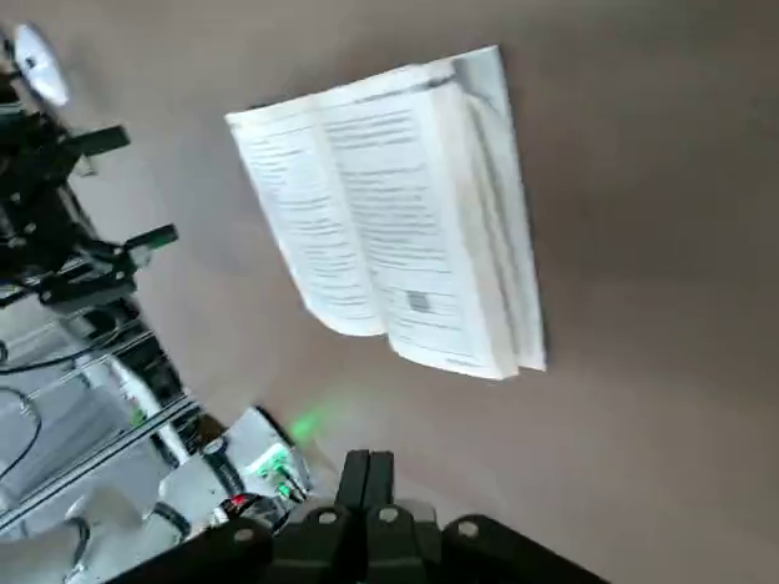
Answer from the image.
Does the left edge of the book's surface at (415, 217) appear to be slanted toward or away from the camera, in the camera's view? Away from the camera.
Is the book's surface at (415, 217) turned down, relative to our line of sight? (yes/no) Yes.
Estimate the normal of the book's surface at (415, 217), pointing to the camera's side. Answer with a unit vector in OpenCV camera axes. (-0.74, 0.44, -0.50)
